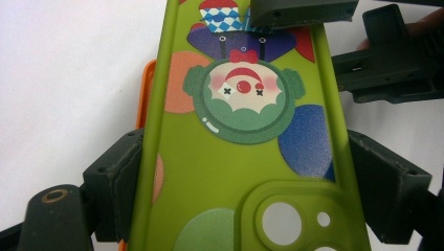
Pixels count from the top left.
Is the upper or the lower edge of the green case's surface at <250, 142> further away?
the upper edge
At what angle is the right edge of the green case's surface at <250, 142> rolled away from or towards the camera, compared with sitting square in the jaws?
away from the camera by 1°
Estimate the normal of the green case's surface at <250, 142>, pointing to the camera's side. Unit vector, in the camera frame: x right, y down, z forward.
x=0.02, y=-0.35, z=-0.94
